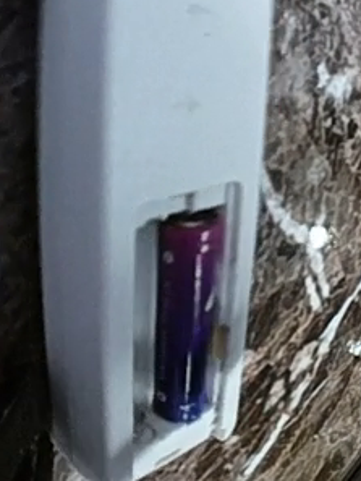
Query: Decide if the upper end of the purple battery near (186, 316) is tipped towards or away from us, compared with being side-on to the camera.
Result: towards
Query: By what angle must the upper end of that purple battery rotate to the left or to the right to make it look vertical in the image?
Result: turn it 4 deg left
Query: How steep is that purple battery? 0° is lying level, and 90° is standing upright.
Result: 2 deg
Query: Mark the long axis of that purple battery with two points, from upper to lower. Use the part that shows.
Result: (193, 209) and (179, 422)
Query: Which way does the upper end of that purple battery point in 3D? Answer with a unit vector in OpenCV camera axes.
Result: x=0.05, y=-0.92, z=-0.40
